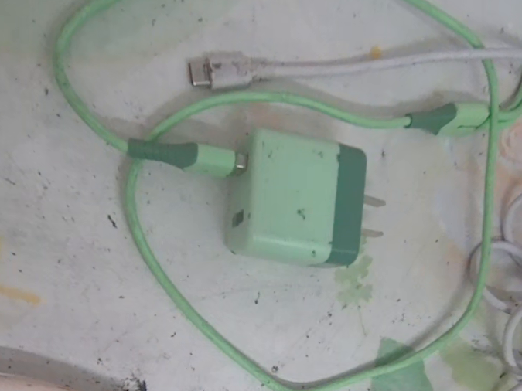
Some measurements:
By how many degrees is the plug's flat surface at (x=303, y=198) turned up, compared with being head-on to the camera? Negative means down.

10

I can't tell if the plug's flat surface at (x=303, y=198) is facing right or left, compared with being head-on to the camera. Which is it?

Right.

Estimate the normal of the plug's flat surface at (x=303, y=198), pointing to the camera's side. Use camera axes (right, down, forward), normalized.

x=0.34, y=-0.17, z=-0.92

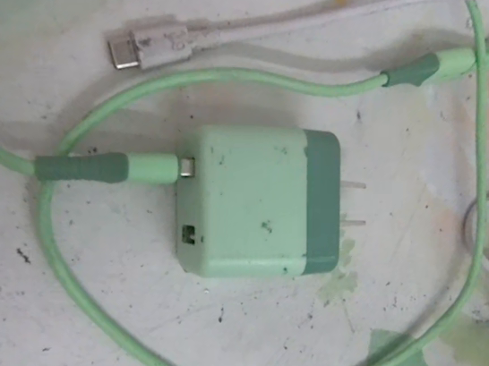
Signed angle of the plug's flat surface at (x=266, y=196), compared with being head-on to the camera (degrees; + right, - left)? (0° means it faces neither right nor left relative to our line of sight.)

23

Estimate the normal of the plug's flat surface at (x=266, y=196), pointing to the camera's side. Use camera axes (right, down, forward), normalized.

x=0.36, y=-0.02, z=-0.93

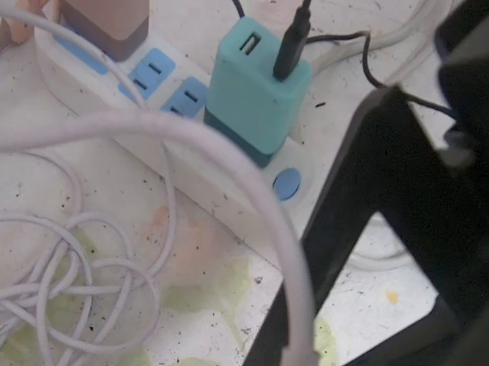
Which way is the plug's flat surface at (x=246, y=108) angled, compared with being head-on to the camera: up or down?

Down.

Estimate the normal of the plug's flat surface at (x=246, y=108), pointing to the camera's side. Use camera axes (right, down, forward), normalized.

x=-0.50, y=0.63, z=-0.59

